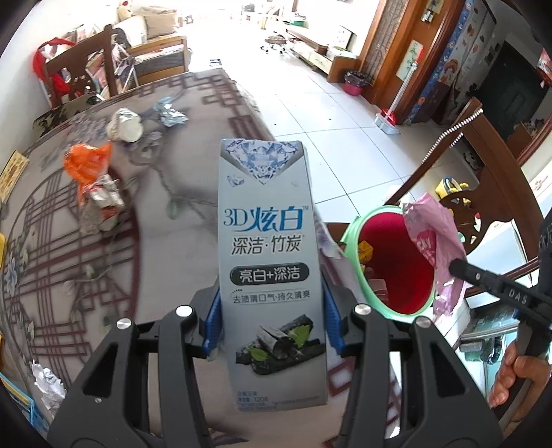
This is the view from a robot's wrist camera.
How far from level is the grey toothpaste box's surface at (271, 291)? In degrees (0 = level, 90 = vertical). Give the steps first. Normal (right, down, forward): [0.12, -0.27, -0.95]
Up: [0.13, -0.44, -0.89]
Result: 10 deg.
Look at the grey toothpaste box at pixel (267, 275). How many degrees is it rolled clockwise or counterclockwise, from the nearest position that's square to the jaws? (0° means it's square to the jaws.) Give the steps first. Ends: upper (261, 136); lower (277, 410)
Axis, lower to upper (right, down, forward): [-0.06, -0.96, 0.26]
Fingers: [-0.02, -0.30, 0.95]
Result: 4 deg counterclockwise.
